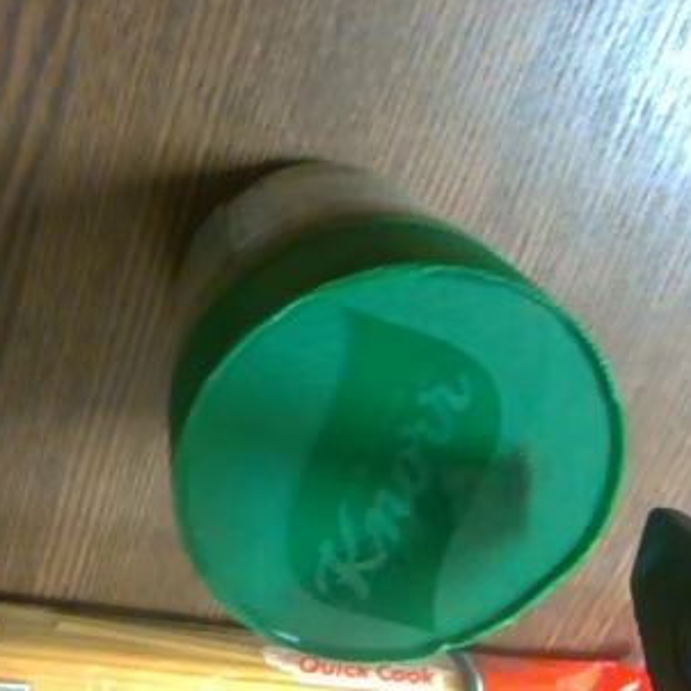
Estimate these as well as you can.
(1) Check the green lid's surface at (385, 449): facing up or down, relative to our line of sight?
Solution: down
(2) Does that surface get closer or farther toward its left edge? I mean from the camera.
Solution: closer
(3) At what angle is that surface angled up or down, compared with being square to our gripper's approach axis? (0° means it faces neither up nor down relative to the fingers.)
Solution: up by 8 degrees
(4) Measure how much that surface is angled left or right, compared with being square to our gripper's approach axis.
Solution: right by 5 degrees
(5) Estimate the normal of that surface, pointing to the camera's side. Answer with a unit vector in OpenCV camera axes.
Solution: [0.18, 0.37, -0.91]
